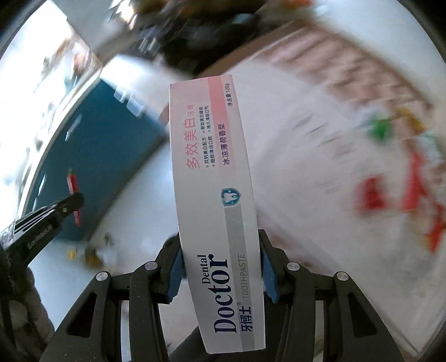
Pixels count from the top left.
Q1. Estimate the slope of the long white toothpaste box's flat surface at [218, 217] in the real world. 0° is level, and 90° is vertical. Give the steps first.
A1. Normal (right, down, forward): (-0.04, -0.12, -0.99)
Up: (-0.23, -0.32, -0.92)
Result: 16°

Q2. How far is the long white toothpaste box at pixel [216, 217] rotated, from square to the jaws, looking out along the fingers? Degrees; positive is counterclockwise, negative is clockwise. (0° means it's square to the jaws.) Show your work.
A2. Ends: upper [201, 77]; lower [235, 353]
Axis, lower to upper (right, down, forward): (-0.12, -0.98, 0.13)
Fingers: (-0.01, -0.22, 0.98)
Result: 7

